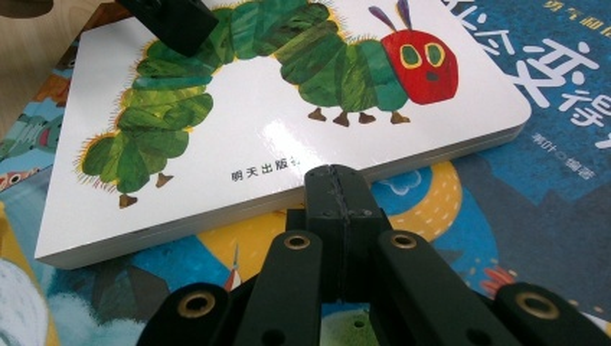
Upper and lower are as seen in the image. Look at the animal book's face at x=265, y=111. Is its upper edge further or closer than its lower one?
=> further
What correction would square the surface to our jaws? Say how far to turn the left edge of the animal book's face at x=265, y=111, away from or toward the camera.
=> turn it toward the camera by 7 deg
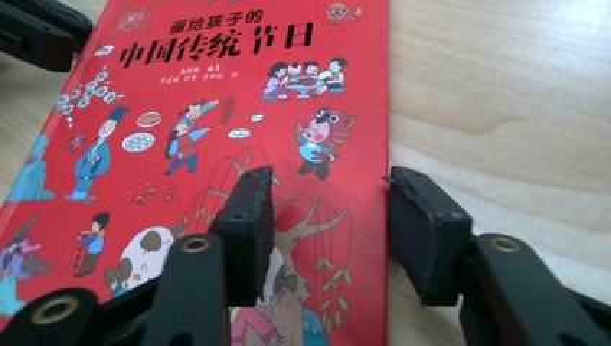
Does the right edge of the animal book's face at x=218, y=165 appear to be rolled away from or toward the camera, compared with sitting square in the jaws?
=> toward
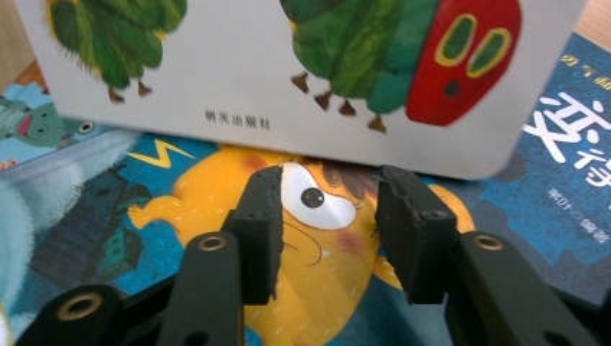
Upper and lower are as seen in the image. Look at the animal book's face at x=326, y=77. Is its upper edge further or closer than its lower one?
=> closer
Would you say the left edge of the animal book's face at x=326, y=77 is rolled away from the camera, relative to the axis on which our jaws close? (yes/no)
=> yes
